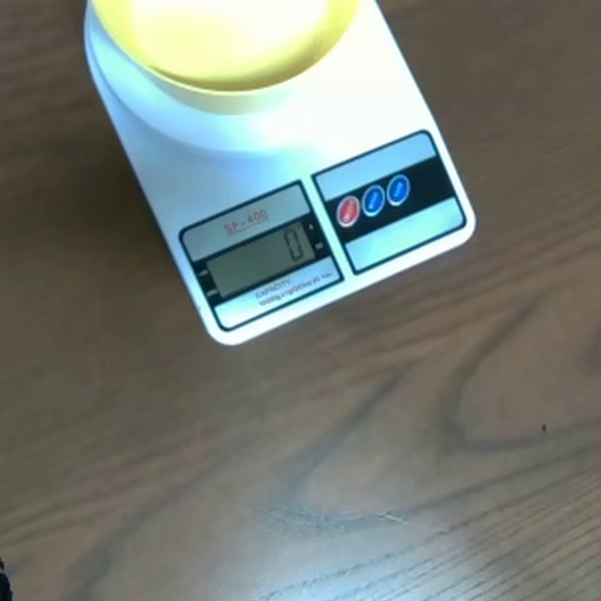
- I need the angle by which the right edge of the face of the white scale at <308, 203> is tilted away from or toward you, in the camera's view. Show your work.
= Normal (right, down, forward): [0.12, -0.10, -0.99]
Result: Away by 8°.
